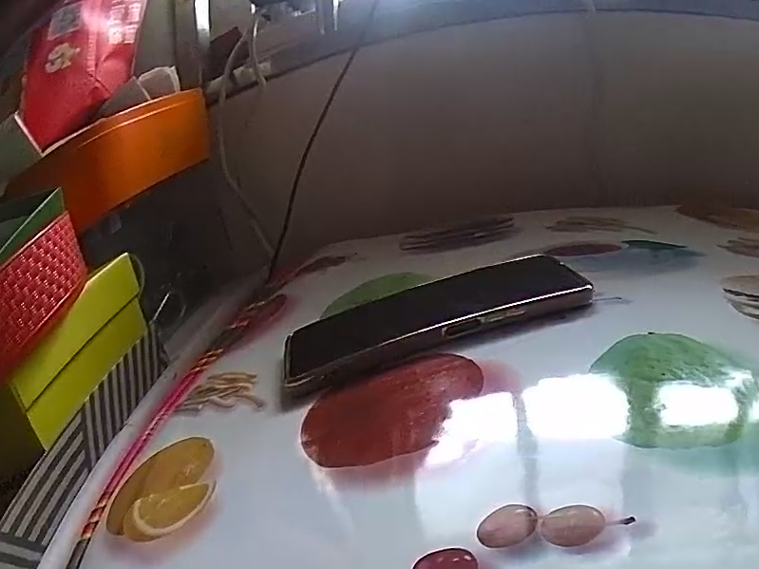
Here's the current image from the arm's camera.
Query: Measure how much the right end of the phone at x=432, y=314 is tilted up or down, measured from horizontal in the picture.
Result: 18 degrees up
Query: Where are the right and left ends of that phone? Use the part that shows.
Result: x=590, y=273 and x=279, y=373
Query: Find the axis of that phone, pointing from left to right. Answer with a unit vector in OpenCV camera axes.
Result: [0.96, -0.29, 0.04]
